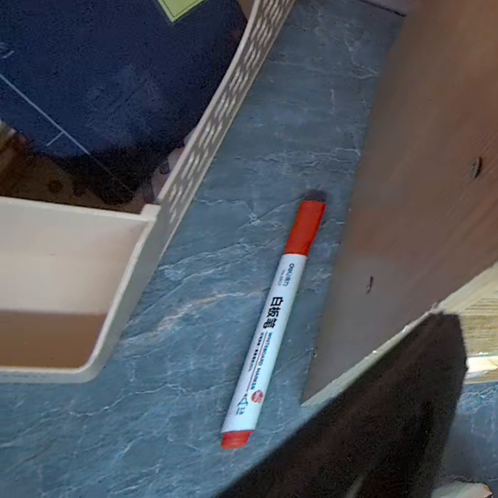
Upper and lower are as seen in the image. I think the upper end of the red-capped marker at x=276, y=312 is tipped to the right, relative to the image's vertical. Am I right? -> yep
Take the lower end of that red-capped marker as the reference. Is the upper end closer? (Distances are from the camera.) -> nope
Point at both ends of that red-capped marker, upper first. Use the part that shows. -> x=312, y=199 and x=231, y=449
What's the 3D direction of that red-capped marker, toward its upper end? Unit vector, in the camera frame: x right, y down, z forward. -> (0.21, -0.94, 0.26)
